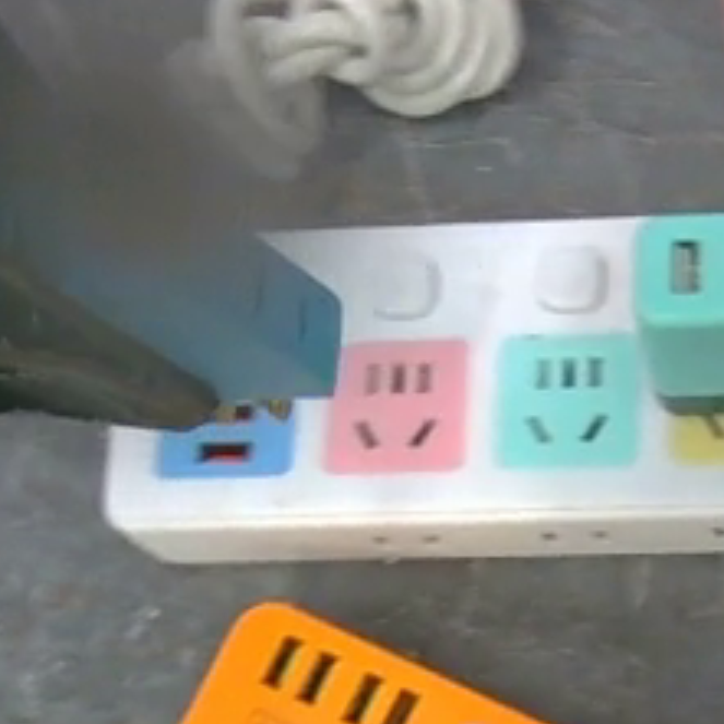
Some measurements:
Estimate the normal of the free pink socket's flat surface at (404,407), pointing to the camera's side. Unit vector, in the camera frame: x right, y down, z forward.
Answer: [-0.33, -0.43, -0.84]
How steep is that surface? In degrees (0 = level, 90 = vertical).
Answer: 0 deg
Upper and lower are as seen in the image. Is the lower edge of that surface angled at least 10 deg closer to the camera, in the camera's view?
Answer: yep
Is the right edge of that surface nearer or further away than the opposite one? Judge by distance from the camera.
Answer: nearer
